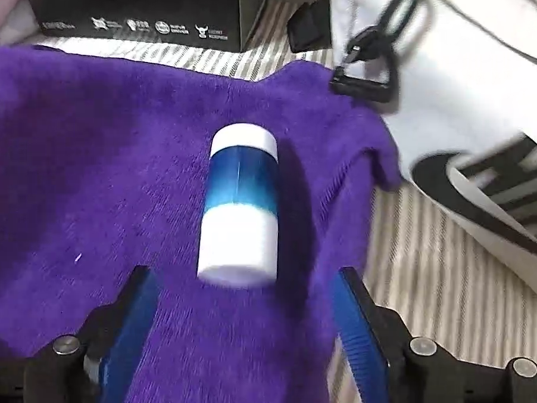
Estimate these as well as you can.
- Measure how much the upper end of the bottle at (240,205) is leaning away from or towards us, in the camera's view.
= away by 28 degrees
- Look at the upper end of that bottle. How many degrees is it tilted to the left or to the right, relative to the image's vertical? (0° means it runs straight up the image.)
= right by 2 degrees
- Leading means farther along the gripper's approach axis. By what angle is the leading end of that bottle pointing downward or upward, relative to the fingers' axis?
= up by 45 degrees
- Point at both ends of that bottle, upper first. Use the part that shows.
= (242,123) and (237,288)
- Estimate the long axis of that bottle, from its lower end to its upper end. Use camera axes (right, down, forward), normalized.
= [-0.01, -0.89, 0.46]
